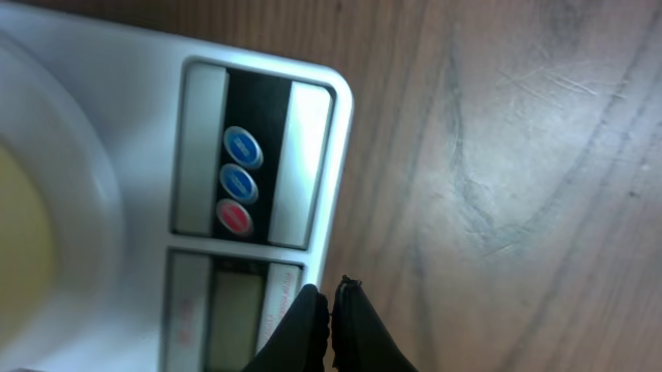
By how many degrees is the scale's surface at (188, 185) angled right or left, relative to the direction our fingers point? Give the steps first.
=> Normal (right, down, forward): (0.08, 0.23, -0.97)
Fingers: (0.01, -0.44, 0.90)
Result: Right by 5 degrees.
